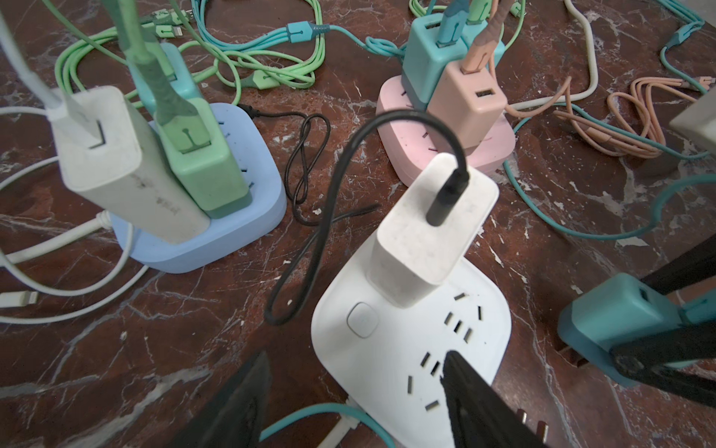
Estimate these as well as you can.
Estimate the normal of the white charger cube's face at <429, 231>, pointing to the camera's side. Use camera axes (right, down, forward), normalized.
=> x=0.02, y=-0.41, z=-0.91
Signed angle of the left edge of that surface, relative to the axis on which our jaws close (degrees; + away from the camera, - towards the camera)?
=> 0
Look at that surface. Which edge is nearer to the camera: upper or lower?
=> the lower edge
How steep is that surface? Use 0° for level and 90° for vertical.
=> 4°
